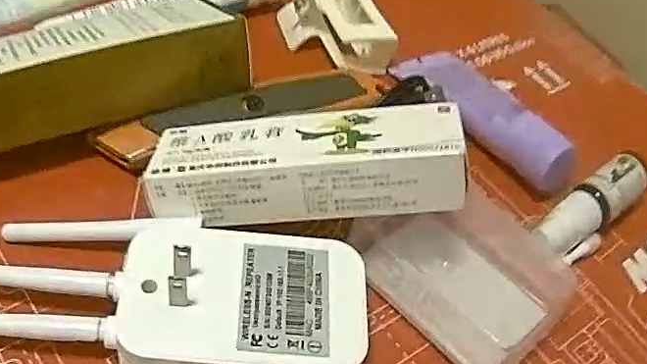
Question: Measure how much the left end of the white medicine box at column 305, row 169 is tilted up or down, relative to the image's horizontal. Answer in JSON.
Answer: {"direction": "down", "degrees": 5}

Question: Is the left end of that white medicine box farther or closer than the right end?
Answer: farther

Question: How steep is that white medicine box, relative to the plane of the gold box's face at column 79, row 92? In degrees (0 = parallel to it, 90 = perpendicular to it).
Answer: 34 degrees

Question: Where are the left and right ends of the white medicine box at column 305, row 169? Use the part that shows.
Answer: column 142, row 184 and column 468, row 157

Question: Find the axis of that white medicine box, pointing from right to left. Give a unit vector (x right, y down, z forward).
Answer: (-0.99, 0.08, 0.12)

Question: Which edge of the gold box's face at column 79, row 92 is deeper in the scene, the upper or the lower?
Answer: lower

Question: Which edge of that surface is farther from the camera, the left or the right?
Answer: right

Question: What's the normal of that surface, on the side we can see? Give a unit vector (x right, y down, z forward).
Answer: (0.51, 0.44, -0.74)

